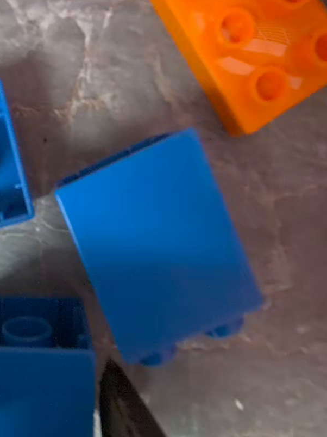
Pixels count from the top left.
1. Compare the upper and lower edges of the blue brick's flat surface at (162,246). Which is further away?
the lower edge
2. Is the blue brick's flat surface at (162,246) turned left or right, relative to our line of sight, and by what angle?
16 degrees right
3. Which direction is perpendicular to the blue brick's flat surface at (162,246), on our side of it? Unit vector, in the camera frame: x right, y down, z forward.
(0.28, 0.15, -0.95)
